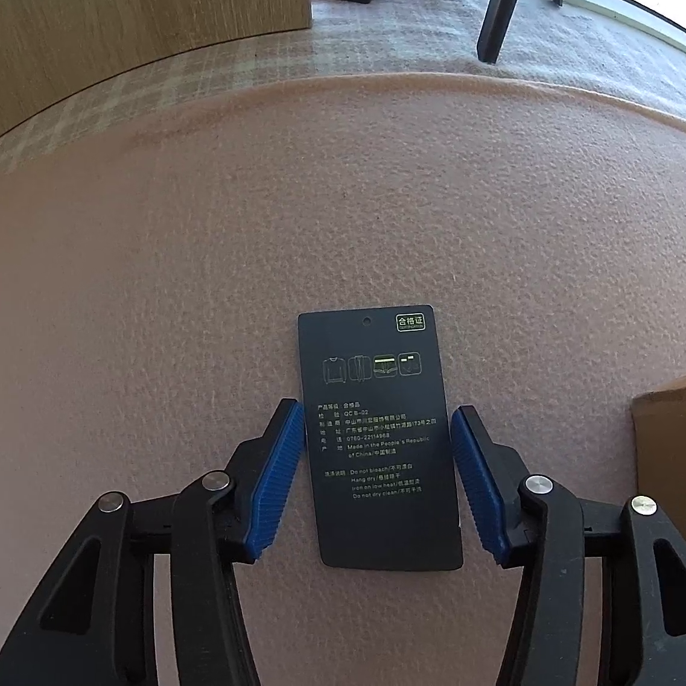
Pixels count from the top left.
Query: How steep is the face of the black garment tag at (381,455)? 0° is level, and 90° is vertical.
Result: 2 degrees
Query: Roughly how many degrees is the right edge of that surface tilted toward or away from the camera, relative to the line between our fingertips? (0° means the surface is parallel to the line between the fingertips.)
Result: away by 1 degree
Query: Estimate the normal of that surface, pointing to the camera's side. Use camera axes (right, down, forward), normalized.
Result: x=-0.05, y=-0.20, z=-0.98
